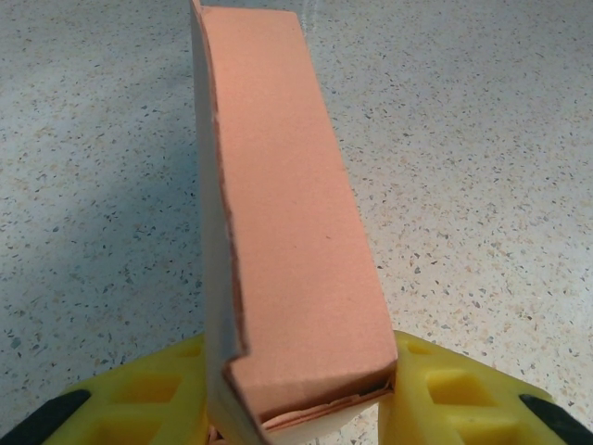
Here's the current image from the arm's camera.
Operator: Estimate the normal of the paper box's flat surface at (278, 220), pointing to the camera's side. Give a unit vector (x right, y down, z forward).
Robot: (0.20, -0.56, -0.81)
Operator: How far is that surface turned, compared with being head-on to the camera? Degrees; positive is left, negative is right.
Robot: -11
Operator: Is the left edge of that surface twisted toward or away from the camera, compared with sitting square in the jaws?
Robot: Toward
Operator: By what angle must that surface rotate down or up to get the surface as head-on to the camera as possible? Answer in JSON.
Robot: {"turn": "down", "degrees": 35}
